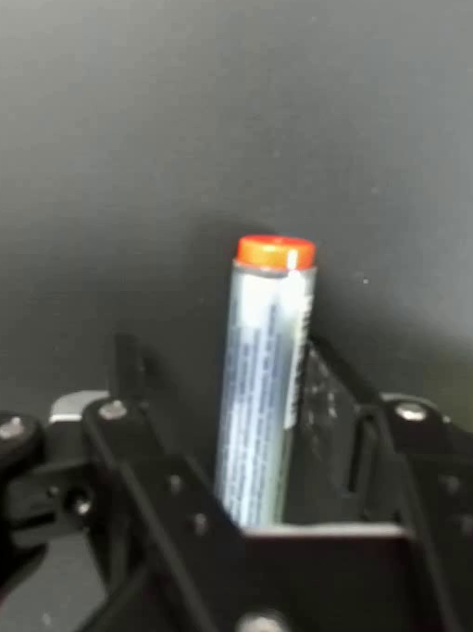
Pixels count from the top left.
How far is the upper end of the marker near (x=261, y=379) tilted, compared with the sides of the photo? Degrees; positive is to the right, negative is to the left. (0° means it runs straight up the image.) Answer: 7
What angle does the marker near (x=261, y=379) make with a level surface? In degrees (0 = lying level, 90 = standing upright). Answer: 2 degrees
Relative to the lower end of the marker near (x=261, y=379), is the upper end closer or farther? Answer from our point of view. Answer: closer
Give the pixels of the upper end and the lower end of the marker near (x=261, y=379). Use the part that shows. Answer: (x=279, y=236) and (x=242, y=526)
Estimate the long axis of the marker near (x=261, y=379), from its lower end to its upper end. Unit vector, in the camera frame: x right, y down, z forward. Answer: (0.11, -0.96, -0.27)
